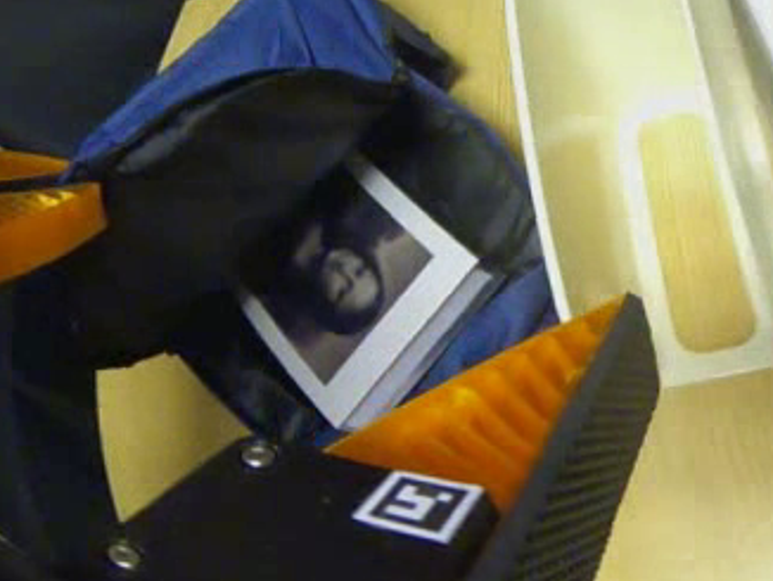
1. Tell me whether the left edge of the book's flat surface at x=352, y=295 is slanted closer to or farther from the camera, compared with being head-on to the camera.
Farther.
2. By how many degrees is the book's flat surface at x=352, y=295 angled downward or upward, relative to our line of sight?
Up by 18°.
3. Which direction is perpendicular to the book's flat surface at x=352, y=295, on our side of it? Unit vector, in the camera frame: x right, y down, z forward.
x=-0.53, y=-0.26, z=-0.80
